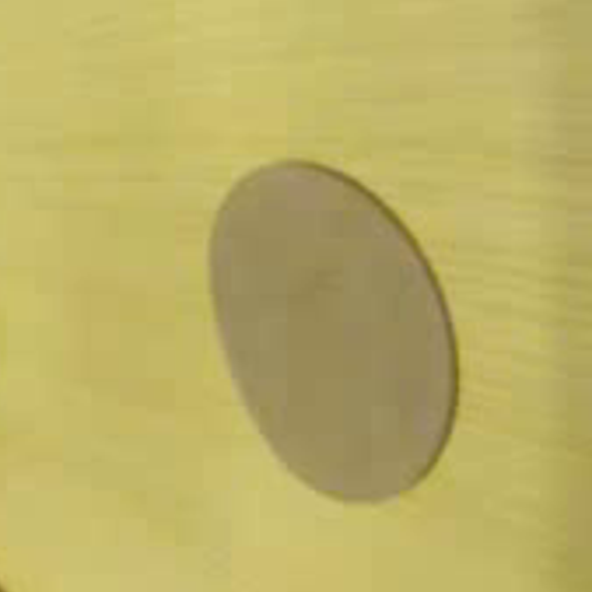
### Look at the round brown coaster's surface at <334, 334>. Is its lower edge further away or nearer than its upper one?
further away

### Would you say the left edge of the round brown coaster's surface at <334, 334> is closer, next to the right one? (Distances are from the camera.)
no

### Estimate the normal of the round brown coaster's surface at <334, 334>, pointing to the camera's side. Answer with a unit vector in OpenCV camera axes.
x=-0.78, y=0.23, z=-0.58

